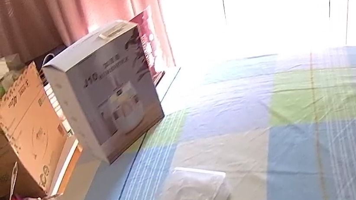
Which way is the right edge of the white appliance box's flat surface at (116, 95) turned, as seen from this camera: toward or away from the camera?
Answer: away from the camera
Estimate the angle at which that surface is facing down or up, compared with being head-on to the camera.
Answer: 11 deg down
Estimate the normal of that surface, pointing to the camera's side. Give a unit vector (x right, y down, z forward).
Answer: (0.63, 0.21, -0.75)
